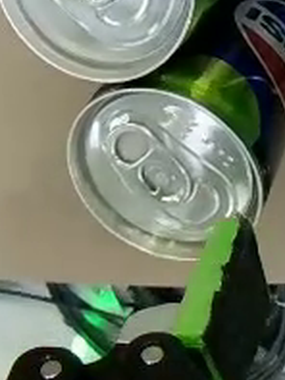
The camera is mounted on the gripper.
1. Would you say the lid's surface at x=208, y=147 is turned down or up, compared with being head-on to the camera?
Down.
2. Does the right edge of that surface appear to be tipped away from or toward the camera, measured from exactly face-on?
Toward.
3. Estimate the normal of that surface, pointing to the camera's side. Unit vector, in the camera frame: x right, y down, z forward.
x=-0.37, y=0.57, z=-0.73
